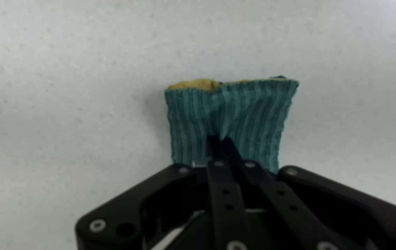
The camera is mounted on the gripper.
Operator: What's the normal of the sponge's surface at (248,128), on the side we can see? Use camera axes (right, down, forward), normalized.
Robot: (0.03, 0.41, -0.91)
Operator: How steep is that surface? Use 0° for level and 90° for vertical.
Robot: 10°
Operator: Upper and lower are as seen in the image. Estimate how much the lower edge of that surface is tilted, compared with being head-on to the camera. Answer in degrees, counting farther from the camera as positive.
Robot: 25
